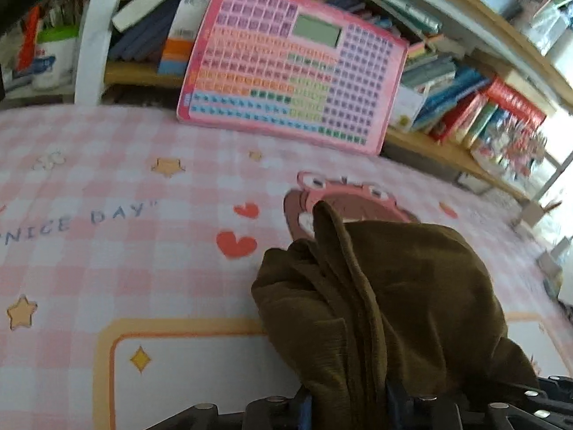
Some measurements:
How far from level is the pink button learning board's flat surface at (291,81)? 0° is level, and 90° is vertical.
64 deg.
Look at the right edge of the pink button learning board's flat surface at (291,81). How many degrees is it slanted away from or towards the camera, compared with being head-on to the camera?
Away by 20 deg.
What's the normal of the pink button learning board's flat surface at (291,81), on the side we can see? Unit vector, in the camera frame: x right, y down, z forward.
[0.34, 0.24, -0.91]
